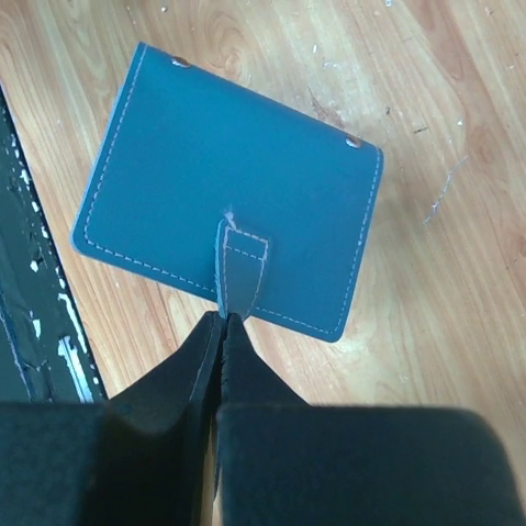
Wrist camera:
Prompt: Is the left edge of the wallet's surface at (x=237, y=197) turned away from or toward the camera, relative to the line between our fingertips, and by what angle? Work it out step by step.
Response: Normal (right, down, forward): [0.27, 0.00, -0.96]
Line between the fingertips: [1.00, 0.00, 0.04]
Result: Toward the camera by 13 degrees

